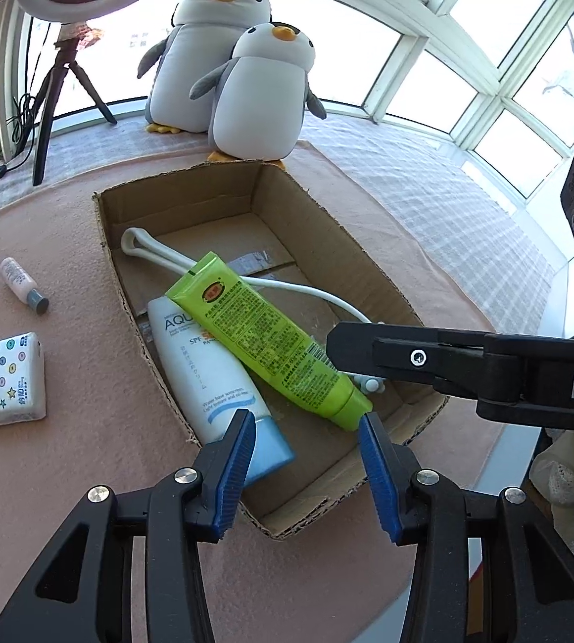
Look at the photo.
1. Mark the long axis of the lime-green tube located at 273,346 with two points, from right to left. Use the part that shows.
362,422 and 186,268
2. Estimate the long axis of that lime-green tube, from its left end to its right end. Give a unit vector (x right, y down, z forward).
[0.75, 0.66, -0.04]
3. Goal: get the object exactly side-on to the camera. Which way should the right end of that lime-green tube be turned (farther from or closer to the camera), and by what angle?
turn it 1 degree farther from the camera
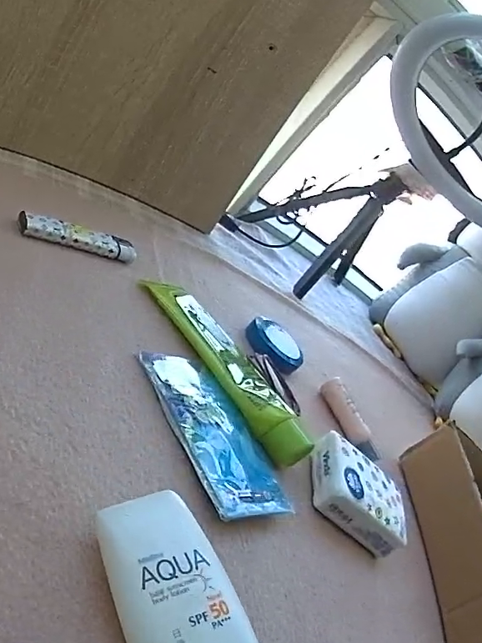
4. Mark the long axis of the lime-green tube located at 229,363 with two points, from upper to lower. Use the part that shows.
151,272 and 301,460
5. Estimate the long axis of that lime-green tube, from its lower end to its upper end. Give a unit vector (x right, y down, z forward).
[-0.57, -0.66, 0.49]
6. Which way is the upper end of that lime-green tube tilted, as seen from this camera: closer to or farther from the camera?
farther from the camera
